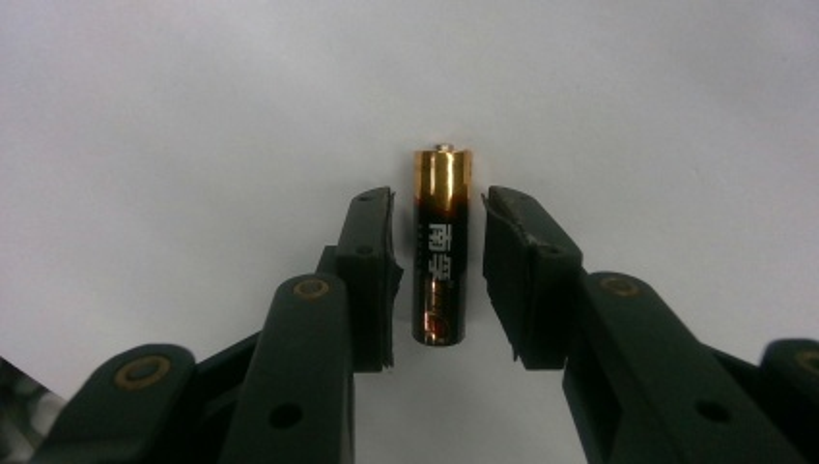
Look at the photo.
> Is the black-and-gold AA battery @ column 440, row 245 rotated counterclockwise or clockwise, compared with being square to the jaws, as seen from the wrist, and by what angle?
0 degrees
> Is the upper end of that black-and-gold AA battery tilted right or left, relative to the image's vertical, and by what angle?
1 degree right
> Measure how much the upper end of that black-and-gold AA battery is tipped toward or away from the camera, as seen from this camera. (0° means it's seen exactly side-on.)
14 degrees toward
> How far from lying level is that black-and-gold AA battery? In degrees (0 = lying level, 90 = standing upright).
1 degree
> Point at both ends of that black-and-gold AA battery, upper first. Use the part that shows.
column 442, row 145 and column 438, row 345
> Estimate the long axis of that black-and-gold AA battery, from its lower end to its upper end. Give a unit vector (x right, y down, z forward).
x=0.00, y=-0.98, z=-0.20
